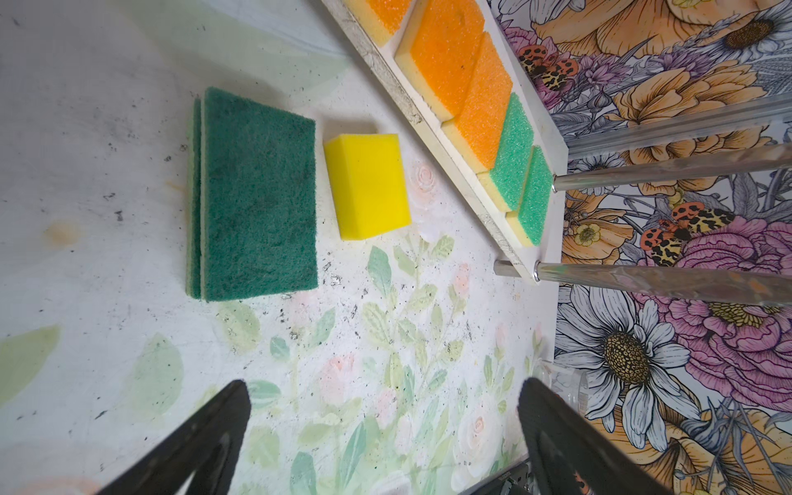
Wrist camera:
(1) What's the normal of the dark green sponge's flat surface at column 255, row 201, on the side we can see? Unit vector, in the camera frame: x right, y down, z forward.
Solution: x=0.72, y=0.00, z=-0.70
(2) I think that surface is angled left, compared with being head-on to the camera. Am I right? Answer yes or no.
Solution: No.
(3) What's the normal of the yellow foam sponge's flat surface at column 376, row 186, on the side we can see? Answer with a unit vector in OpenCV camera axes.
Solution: x=0.69, y=0.03, z=-0.72
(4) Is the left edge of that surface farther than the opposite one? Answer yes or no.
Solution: No.
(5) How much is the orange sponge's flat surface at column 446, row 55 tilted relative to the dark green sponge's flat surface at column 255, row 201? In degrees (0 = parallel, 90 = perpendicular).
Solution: 3°.
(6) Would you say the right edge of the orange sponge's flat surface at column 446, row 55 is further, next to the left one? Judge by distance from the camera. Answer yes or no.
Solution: Yes.
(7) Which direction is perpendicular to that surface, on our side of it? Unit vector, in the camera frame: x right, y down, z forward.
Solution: x=0.68, y=0.02, z=-0.73
